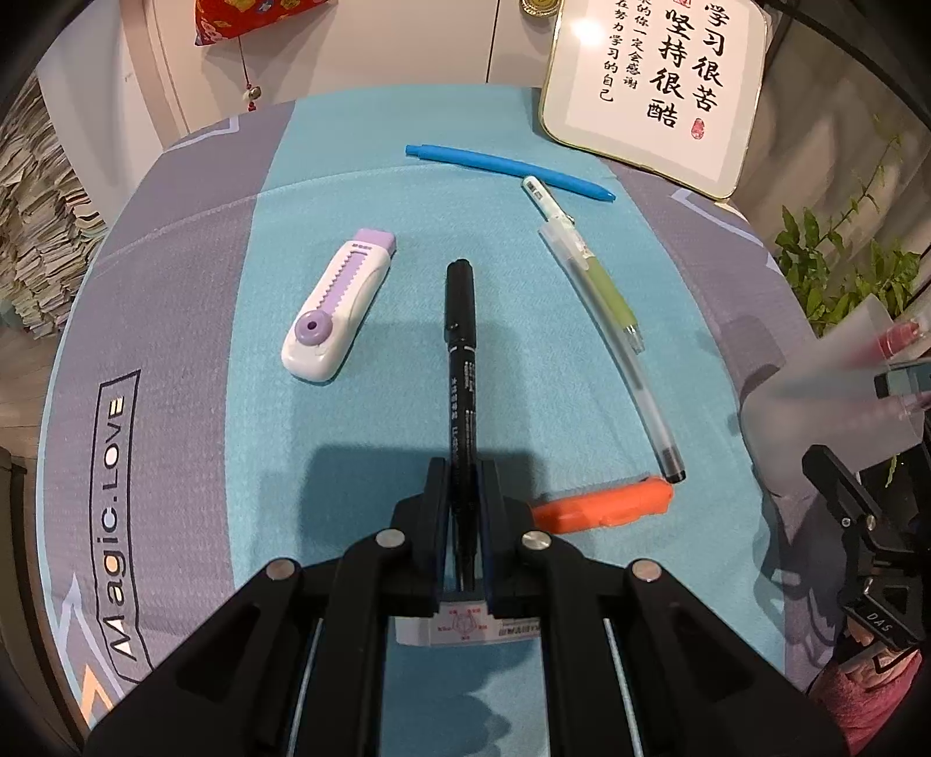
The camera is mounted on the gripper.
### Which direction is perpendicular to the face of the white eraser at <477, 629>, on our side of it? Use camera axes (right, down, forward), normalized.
x=0.08, y=-0.47, z=-0.88

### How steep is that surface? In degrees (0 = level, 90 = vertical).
4°.

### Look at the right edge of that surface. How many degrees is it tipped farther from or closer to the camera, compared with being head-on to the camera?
6° farther.

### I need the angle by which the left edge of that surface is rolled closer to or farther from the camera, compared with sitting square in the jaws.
4° closer.

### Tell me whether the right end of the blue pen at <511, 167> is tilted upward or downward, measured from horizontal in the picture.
Down.

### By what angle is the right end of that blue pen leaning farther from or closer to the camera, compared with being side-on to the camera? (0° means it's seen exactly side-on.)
1° farther.

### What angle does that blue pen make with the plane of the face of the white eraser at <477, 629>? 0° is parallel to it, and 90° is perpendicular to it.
3°.

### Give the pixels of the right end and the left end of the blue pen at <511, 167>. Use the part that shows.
<615, 198> and <405, 149>

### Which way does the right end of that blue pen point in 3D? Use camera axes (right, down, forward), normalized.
x=0.98, y=0.21, z=0.02

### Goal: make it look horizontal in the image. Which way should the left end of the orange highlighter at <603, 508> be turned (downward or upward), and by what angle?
Turn it 12° up.

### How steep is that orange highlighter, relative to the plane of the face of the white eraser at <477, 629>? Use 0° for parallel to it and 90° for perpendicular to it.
5°.

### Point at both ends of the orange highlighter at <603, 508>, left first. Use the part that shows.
<532, 522> and <674, 491>

